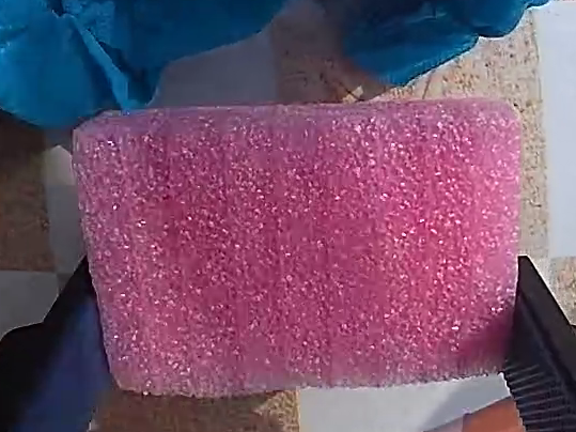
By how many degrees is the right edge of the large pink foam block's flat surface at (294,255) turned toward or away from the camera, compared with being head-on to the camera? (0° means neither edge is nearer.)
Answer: 2° toward the camera.
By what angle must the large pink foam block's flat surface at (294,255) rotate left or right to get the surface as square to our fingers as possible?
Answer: Turn it 1° right.
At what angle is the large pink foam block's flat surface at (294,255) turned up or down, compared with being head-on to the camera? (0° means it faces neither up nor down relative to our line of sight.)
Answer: 19° down.
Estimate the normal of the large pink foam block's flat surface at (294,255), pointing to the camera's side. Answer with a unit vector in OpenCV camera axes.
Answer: [-0.04, 0.28, -0.96]
